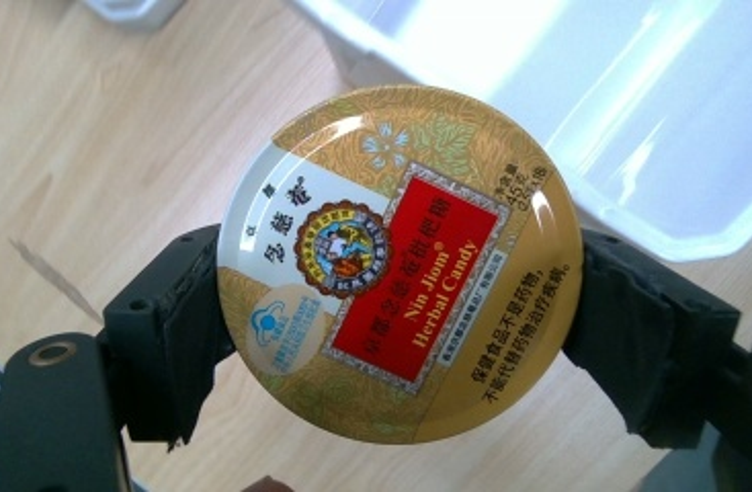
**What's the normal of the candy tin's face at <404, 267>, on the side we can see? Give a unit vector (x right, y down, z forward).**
[0.04, 0.15, -0.99]

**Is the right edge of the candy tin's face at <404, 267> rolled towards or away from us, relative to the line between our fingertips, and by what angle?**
2 degrees towards

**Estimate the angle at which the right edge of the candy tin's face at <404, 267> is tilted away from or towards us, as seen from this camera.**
6 degrees away

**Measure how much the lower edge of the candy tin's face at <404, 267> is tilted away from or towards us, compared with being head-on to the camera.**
11 degrees away

